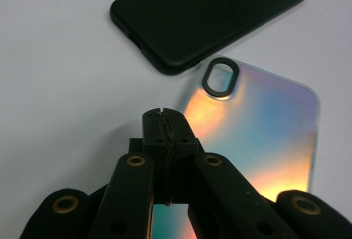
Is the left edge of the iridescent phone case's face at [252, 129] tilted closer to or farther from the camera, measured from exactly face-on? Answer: closer
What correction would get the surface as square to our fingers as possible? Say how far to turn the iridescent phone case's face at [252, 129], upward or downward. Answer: turn it 44° down
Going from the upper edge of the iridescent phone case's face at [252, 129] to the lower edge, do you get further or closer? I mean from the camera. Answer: closer
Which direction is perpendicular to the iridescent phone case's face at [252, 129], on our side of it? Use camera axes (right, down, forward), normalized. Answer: x=0.22, y=-0.42, z=-0.88
